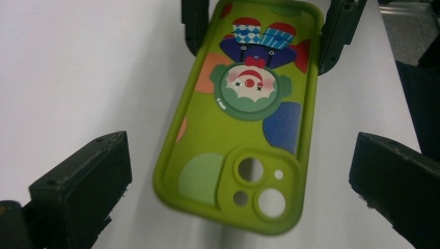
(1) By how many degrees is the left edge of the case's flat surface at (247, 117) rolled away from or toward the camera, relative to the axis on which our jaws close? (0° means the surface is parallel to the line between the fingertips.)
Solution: 3 degrees away from the camera
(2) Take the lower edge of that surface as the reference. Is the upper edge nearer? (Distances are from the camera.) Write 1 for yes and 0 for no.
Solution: 0
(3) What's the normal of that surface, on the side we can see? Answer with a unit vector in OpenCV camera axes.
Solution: (-0.04, -0.39, -0.92)
